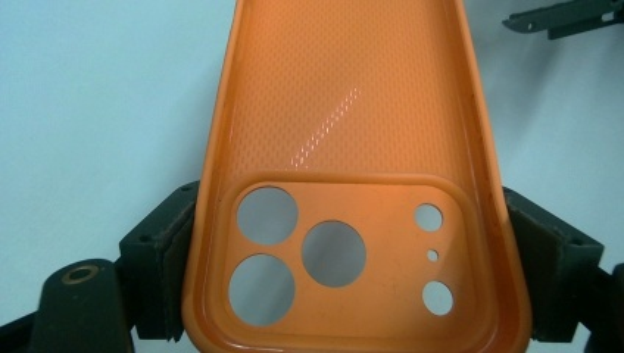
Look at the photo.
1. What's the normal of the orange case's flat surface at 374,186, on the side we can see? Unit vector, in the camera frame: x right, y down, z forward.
x=0.04, y=-0.39, z=-0.92
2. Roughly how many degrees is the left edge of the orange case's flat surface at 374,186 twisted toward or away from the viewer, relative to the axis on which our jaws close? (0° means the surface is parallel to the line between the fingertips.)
Toward by 2°.
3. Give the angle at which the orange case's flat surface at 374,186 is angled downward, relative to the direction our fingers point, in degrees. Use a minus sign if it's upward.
-41
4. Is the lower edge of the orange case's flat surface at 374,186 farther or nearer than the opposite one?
Nearer.
